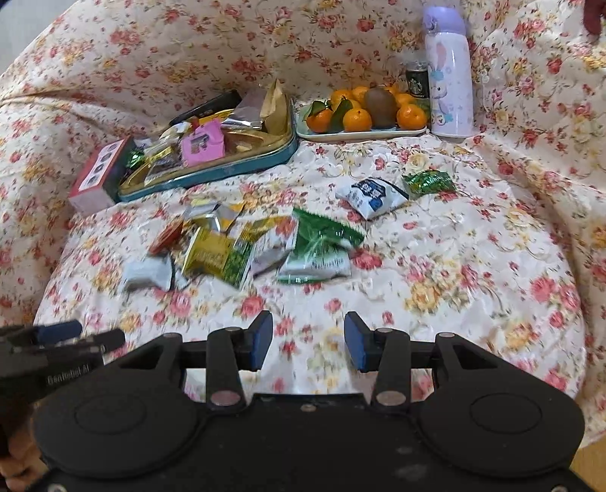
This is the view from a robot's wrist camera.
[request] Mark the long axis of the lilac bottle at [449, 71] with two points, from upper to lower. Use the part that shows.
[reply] [438, 6] and [454, 137]
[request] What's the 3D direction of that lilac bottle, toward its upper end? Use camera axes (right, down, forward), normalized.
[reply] x=-0.16, y=-0.86, z=-0.48
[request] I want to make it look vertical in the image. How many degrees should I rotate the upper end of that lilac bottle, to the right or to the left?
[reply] turn it 7 degrees right
